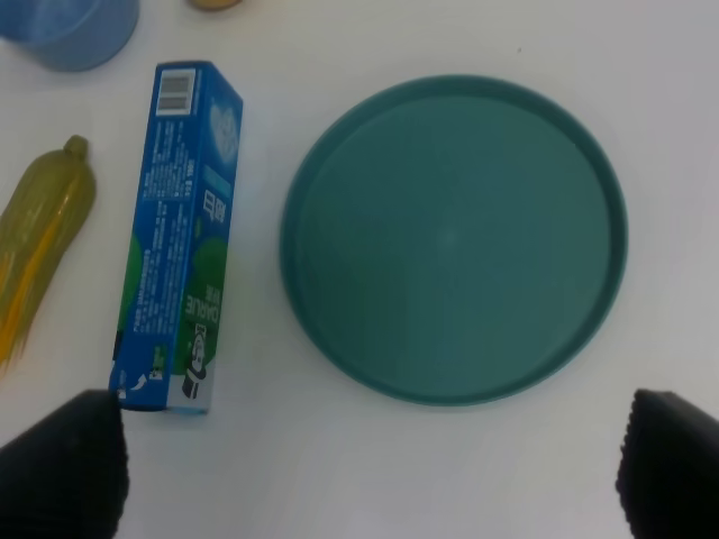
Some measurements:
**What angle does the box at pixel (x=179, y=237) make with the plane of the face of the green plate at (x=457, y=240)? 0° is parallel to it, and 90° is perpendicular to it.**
1°

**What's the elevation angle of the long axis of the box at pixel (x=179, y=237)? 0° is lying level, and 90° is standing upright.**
1°

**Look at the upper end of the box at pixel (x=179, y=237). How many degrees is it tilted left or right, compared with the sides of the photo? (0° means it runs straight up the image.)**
right by 6°

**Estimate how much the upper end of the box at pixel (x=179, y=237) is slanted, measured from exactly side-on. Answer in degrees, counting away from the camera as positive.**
15

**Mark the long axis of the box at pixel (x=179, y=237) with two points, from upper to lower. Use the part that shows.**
(x=196, y=60) and (x=160, y=411)

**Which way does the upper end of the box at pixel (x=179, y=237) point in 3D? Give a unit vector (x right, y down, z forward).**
(0.04, -0.97, 0.22)

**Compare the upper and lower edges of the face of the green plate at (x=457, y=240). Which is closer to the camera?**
the lower edge

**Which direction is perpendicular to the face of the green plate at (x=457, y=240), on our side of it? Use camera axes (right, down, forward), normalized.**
(-0.23, -0.24, -0.94)

